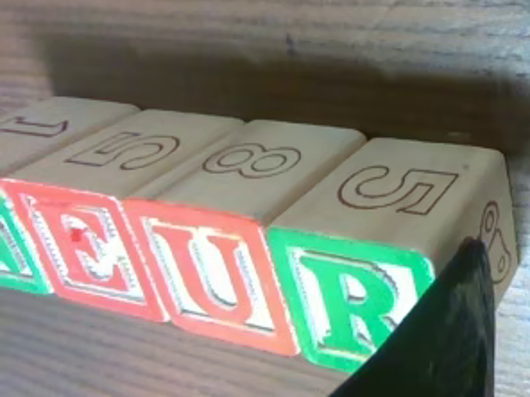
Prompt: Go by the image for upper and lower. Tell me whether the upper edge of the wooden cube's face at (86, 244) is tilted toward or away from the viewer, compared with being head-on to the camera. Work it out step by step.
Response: Normal (right, down, forward): x=-0.65, y=0.50, z=-0.57
Result: Toward the viewer.

